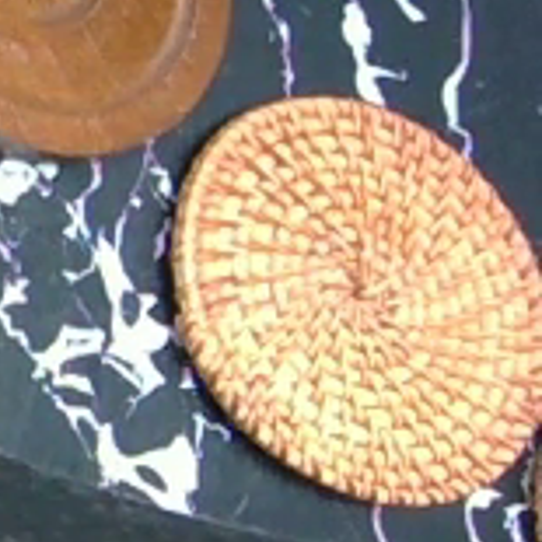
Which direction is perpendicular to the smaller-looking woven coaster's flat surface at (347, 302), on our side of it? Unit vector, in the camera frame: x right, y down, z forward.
(0.71, -0.14, -0.69)
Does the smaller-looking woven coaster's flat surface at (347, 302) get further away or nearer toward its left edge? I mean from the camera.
Nearer.
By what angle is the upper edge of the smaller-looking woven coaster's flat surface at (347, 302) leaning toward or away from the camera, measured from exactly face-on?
Away from the camera by 11°.
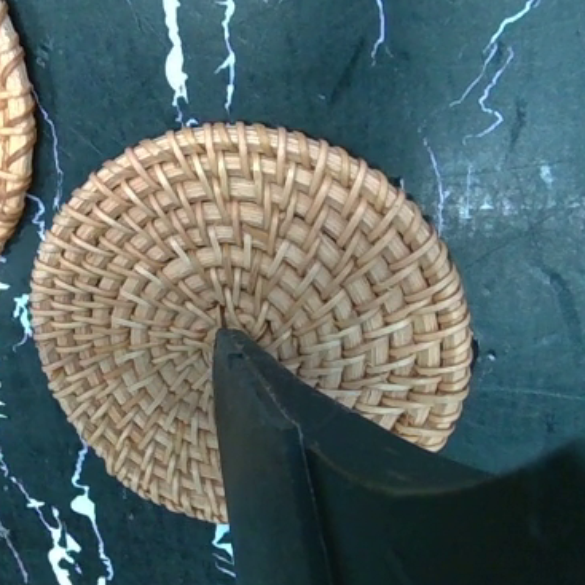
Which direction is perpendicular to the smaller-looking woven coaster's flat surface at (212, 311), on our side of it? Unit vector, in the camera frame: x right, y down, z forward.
(-0.11, 0.42, -0.90)
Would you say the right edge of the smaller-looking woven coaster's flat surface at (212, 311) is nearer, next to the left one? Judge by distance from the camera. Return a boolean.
True
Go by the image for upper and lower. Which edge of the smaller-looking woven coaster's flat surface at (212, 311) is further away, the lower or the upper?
The lower edge.
